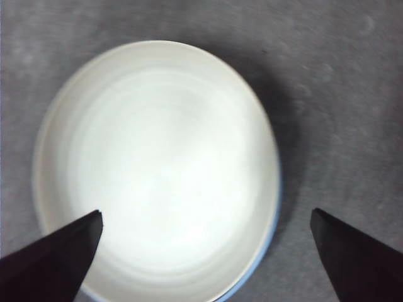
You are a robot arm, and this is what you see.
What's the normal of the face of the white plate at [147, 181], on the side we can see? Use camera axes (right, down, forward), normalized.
[-0.30, -0.06, -0.95]

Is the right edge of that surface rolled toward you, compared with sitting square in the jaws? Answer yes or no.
Yes.

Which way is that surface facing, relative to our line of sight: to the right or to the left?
Left.

